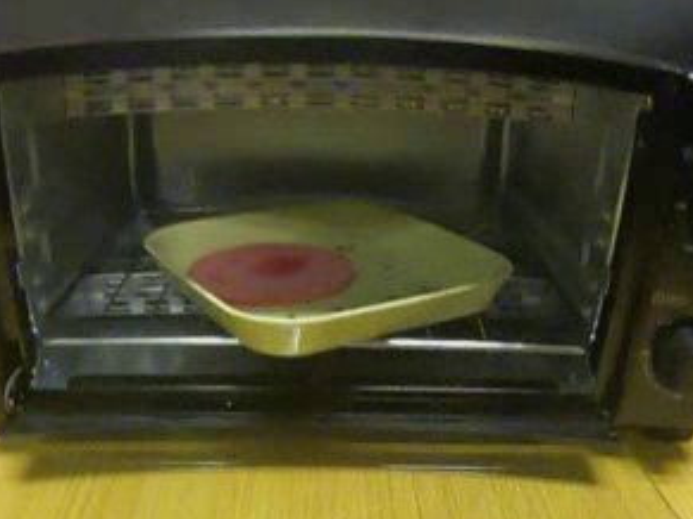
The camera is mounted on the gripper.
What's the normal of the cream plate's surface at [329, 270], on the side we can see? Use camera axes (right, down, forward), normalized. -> x=-0.03, y=-0.90, z=-0.43
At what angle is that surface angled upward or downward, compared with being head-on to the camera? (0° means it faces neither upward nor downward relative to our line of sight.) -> Upward by 64 deg.
